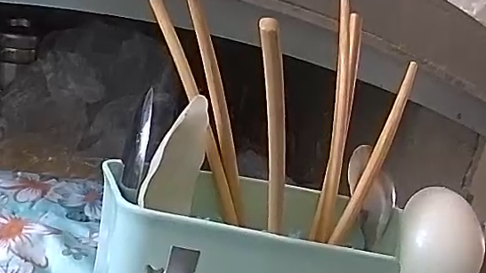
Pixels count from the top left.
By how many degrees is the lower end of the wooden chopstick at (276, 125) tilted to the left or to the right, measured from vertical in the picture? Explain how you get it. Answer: Ends: lower (274, 233); upper (268, 18)
Result: 2° right
